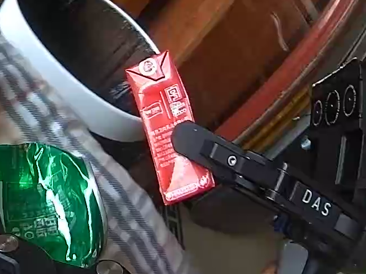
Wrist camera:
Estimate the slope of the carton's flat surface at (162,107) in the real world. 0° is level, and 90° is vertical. 59 degrees
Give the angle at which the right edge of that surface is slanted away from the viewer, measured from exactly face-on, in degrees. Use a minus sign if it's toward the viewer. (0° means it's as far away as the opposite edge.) 4
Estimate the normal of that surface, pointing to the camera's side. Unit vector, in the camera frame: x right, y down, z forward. [0.13, -0.05, -0.99]
